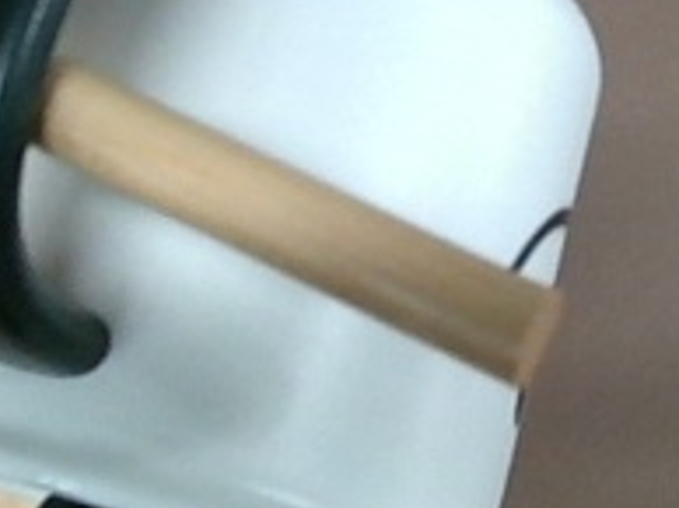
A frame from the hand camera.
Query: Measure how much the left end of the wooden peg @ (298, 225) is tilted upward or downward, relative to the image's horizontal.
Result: Up by 25°.
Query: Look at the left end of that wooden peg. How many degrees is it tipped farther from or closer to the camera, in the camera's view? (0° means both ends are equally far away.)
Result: Farther by 19°.
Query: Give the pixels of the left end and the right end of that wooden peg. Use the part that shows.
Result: (38, 100) and (549, 344)
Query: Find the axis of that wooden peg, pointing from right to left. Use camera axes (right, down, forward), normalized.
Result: x=-0.86, y=-0.42, z=0.28
